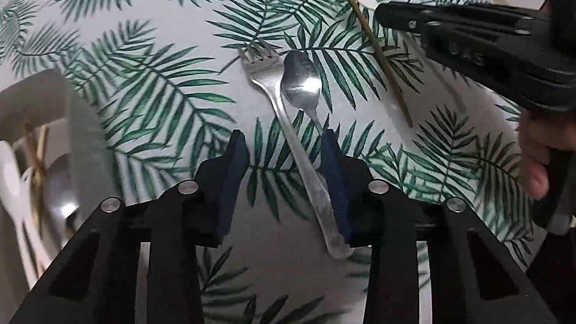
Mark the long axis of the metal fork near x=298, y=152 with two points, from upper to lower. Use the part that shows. x=254, y=43 and x=344, y=259
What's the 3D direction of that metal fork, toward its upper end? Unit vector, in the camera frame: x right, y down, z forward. [-0.36, -0.92, 0.16]
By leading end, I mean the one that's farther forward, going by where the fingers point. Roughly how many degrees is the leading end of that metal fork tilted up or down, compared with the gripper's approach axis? up by 45 degrees
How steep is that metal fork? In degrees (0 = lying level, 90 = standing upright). 4 degrees
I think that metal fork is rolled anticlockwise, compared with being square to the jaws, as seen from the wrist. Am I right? yes
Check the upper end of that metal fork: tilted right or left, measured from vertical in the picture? left
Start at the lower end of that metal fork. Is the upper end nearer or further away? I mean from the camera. further away
